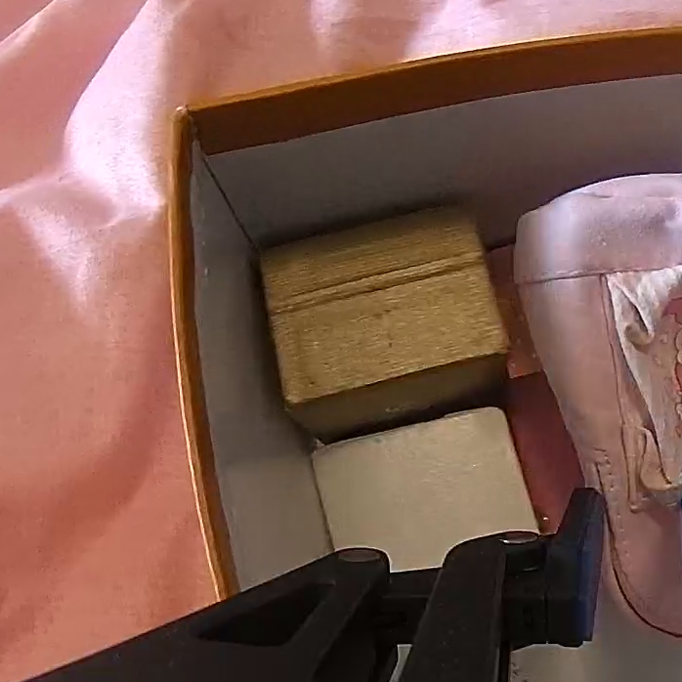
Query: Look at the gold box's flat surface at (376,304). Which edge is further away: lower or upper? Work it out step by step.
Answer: Normal (right, down, forward): x=-0.12, y=-0.25, z=-0.96
Result: upper
